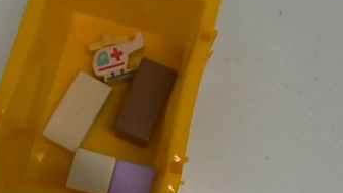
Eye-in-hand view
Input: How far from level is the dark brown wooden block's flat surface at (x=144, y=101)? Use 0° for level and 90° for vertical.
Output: 2°
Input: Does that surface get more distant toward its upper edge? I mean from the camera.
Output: yes
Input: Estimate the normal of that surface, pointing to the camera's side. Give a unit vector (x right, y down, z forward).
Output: (0.09, -0.26, -0.96)
